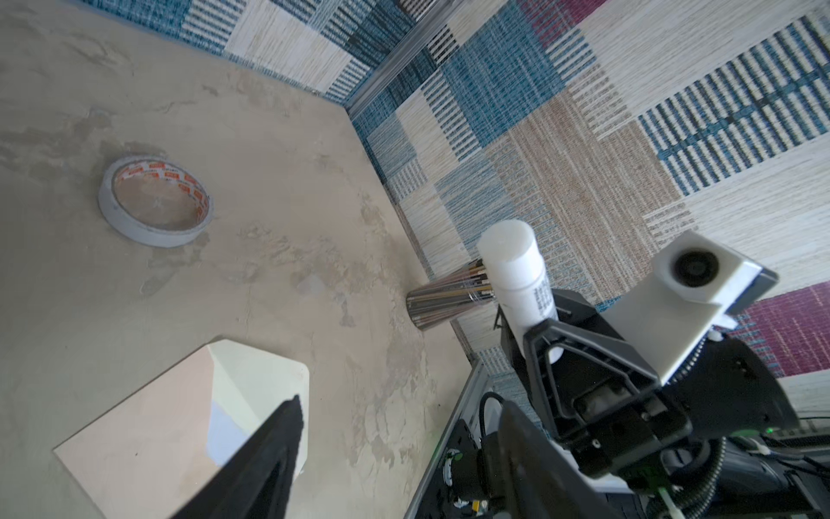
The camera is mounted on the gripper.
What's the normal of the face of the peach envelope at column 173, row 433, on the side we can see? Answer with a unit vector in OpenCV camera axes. [0.76, -0.44, -0.47]
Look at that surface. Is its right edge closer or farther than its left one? Farther.
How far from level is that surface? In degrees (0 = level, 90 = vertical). 1 deg.
